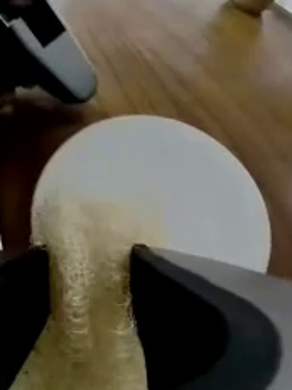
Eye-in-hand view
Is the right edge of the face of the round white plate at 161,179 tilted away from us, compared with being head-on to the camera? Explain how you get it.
Normal (right, down, forward): x=0.29, y=-0.36, z=-0.89
Result: yes
